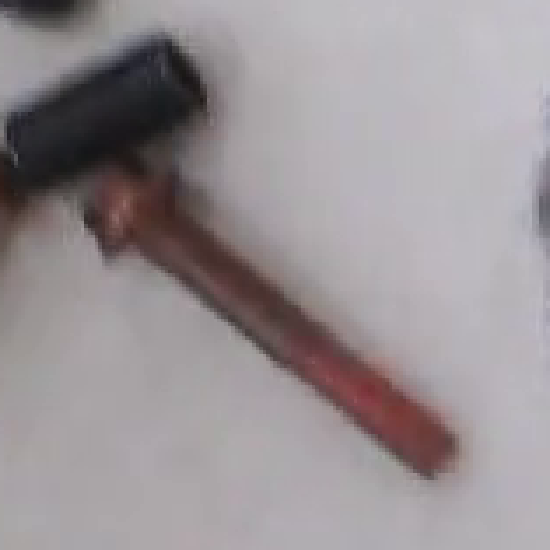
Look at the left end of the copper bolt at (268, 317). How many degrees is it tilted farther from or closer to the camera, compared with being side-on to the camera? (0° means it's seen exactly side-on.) Farther by 10°.
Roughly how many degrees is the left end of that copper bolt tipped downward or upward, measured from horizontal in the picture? Up by 39°.
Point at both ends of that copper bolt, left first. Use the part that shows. (99, 181) and (449, 463)
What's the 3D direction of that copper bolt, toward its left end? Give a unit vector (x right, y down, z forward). (-0.79, -0.58, 0.19)
